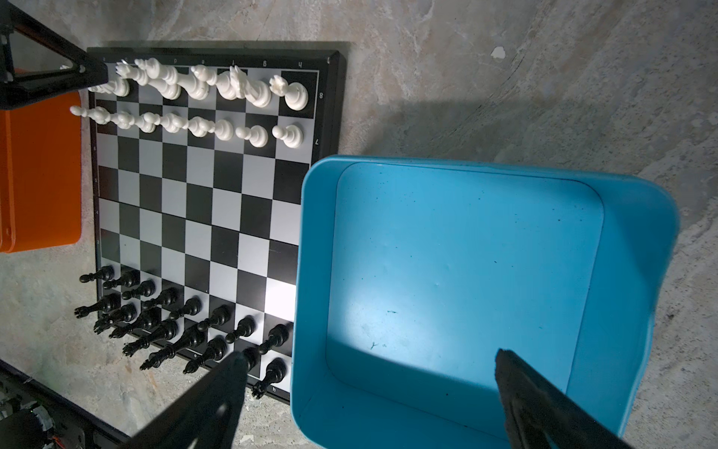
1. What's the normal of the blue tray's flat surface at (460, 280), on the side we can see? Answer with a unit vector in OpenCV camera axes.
(-0.32, 0.13, -0.94)
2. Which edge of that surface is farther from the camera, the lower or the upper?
The lower edge
